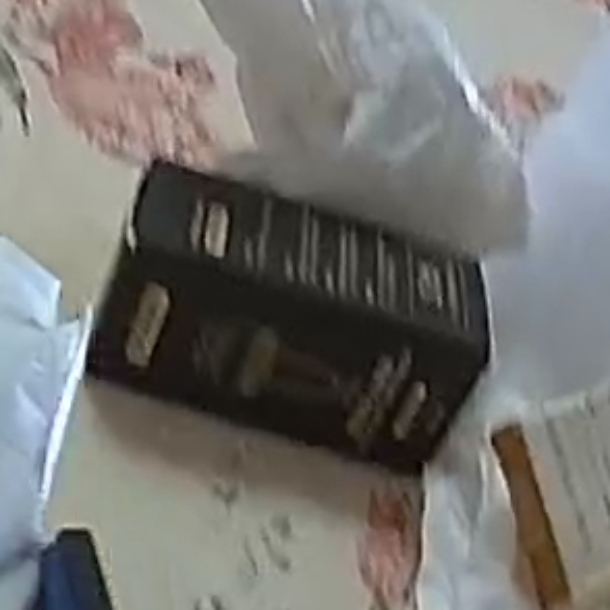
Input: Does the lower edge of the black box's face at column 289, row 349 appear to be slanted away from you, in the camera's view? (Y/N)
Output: Y
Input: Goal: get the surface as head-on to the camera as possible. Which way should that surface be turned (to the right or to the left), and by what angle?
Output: turn it right by 3°
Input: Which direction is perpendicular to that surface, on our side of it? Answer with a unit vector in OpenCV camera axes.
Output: x=-0.04, y=0.56, z=-0.83
